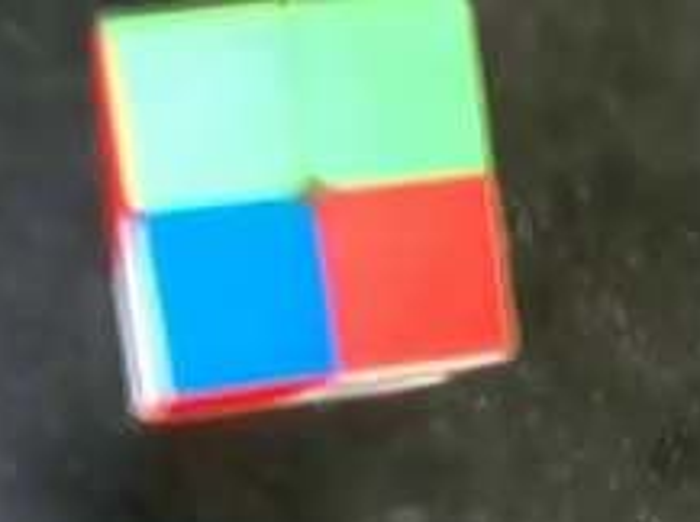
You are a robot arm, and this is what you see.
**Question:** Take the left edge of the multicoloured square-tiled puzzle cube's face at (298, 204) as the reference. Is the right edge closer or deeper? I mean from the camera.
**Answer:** Deeper.

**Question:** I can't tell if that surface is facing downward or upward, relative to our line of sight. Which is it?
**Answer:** Upward.

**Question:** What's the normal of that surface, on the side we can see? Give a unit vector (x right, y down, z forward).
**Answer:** [0.23, -0.23, -0.95]

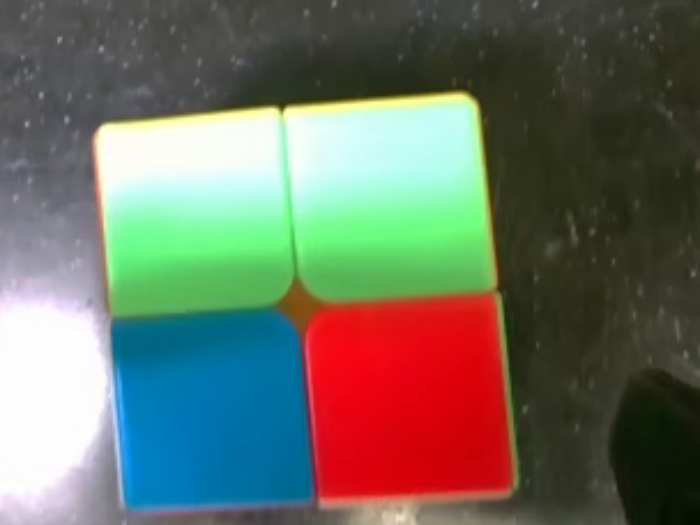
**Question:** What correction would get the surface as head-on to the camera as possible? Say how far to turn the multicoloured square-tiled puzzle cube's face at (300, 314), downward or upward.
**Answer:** Turn it 8° upward.

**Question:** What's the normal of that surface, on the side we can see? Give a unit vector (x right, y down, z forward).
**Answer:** [0.05, 0.07, -1.00]

